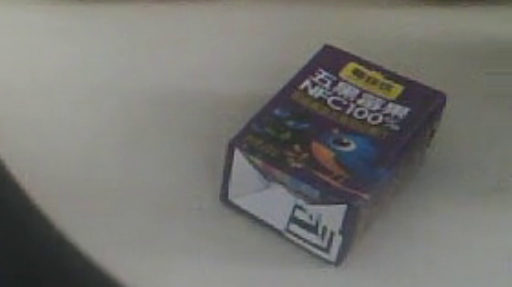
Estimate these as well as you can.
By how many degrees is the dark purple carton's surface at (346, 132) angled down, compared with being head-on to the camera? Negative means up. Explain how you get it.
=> Normal (right, down, forward): [0.18, -0.74, -0.65]
Result: -50
